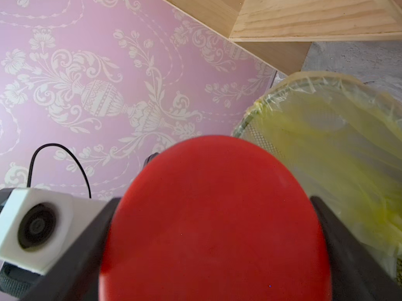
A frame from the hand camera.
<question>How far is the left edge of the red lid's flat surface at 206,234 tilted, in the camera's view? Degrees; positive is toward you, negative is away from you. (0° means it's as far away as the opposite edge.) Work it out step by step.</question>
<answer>Normal (right, down, forward): [-0.03, -0.27, -0.96]
Result: 0</answer>
